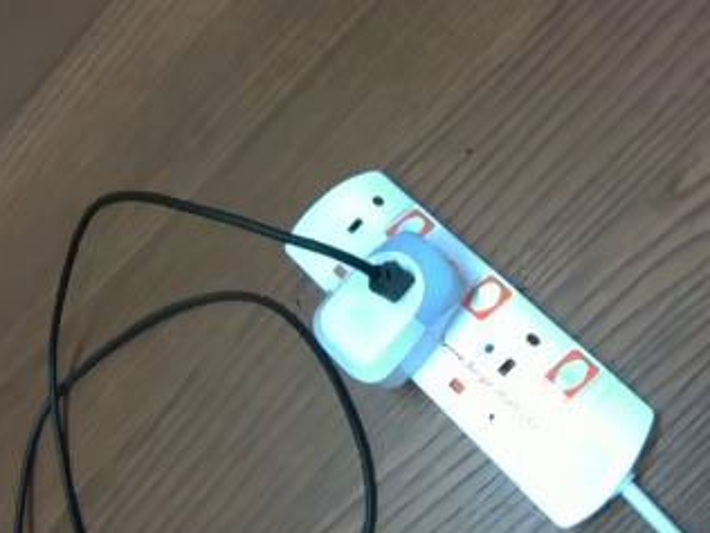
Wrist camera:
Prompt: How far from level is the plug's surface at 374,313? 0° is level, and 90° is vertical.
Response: 4 degrees

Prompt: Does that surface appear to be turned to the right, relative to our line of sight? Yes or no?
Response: No

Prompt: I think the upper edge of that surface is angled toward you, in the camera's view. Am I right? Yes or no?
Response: No

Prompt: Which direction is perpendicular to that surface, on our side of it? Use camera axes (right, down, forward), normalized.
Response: (-0.40, -0.22, -0.89)

